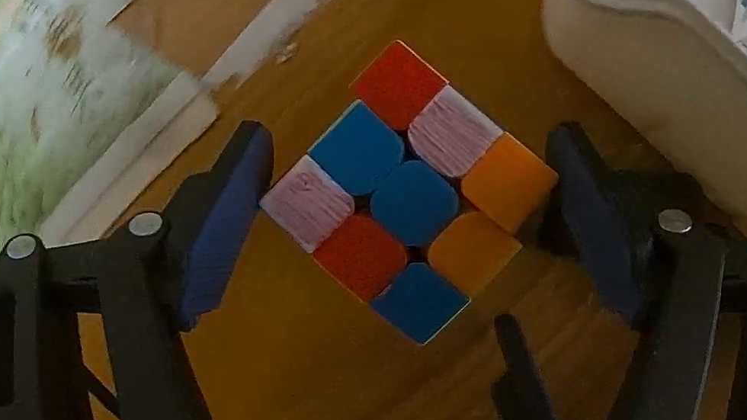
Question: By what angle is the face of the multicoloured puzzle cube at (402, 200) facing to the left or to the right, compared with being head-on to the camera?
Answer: left by 1 degree

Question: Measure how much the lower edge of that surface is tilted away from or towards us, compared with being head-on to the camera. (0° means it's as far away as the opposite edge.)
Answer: away by 3 degrees

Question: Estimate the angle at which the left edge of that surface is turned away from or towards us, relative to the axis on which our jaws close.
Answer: away by 1 degree

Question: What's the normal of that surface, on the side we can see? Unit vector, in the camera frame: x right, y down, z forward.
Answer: [-0.08, 0.08, -0.99]

